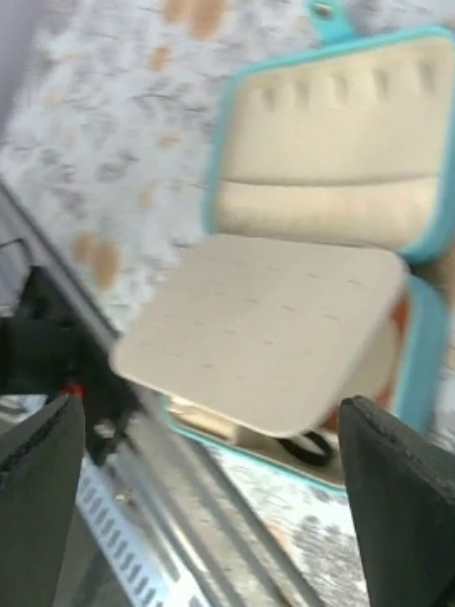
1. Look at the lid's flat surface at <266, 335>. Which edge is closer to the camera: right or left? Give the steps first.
Normal (right, down, forward): (-0.52, -0.63, -0.58)
Result: the right edge
